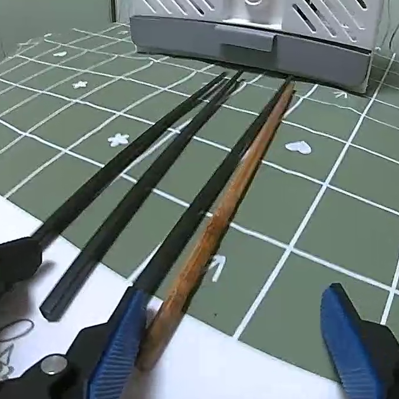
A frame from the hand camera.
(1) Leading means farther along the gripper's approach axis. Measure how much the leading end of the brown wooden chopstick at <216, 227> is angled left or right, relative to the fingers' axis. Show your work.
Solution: Ends: upper <293, 85>; lower <140, 369>
Axis, lower to upper (right, down, forward): x=0.39, y=-0.62, z=0.68
Fingers: x=0.08, y=-0.24, z=0.97
Result: 22 deg right
